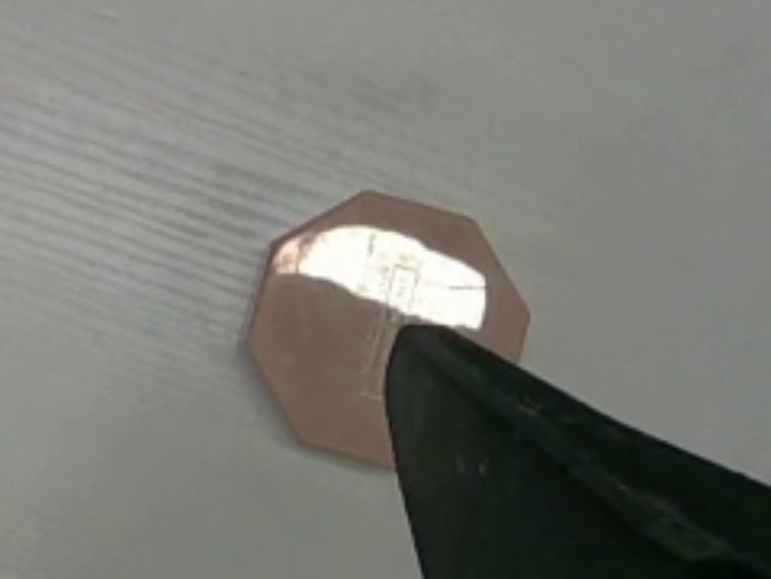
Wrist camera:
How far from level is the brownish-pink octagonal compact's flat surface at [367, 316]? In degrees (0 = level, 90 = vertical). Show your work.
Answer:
Normal (right, down, forward): [0.16, -0.06, -0.99]
Up: [0.16, -0.05, -0.99]
Result: 1 degree
